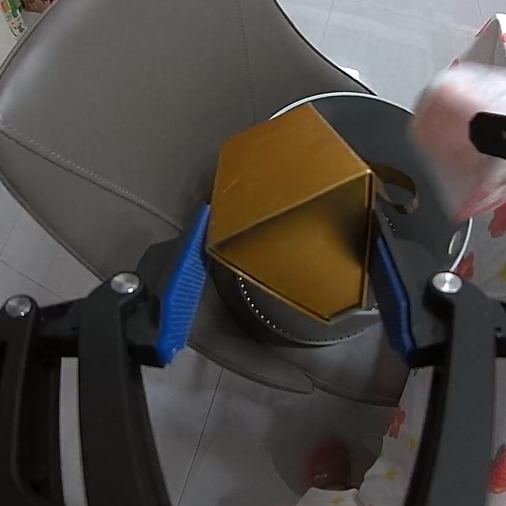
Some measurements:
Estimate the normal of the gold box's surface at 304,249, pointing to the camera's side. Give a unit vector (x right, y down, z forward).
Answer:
(0.11, 0.55, -0.83)
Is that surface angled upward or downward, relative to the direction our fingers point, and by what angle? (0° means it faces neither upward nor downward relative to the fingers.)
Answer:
upward by 2°
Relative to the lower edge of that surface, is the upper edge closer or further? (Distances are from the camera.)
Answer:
closer
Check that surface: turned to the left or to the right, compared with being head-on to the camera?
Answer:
to the right
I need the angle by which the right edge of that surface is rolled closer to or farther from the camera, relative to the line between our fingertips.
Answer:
farther from the camera by 10°
